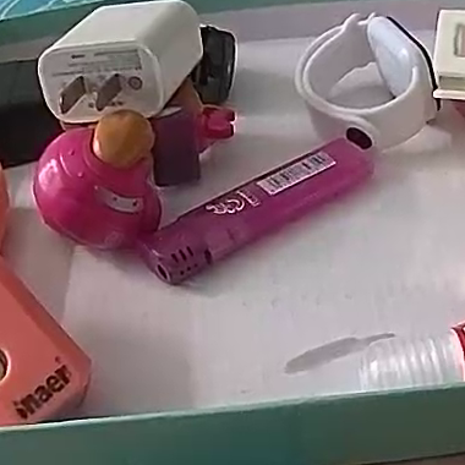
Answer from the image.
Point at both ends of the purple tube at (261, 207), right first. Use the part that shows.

(376, 147) and (148, 270)

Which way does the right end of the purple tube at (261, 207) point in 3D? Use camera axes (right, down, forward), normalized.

[0.81, -0.45, 0.37]

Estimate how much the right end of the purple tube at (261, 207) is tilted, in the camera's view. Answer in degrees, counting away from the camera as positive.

25

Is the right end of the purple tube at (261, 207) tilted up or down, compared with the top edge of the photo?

up

